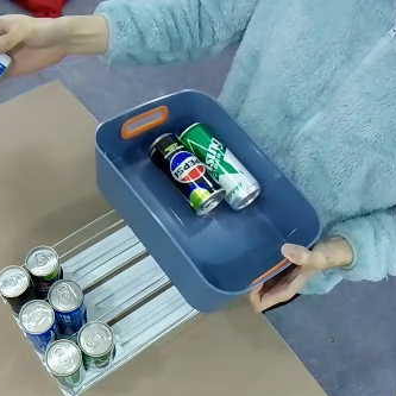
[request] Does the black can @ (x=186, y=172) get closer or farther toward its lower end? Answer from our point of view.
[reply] closer
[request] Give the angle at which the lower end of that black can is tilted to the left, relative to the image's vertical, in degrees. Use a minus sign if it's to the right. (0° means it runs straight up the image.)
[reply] -39
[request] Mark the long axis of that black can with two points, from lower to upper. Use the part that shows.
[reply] (x=214, y=207) and (x=157, y=138)
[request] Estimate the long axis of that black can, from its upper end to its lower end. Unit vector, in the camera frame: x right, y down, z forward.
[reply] [0.59, 0.75, -0.32]
